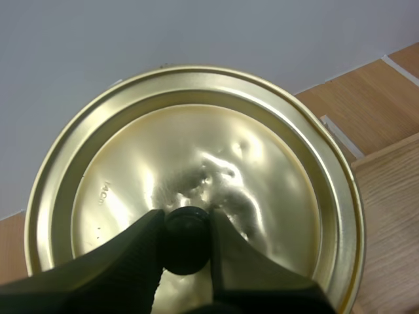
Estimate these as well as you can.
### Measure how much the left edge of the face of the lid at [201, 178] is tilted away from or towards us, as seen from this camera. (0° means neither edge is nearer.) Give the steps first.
Normal (right, down, forward): [-0.05, -0.10, -0.99]
Result: Away by 5 degrees

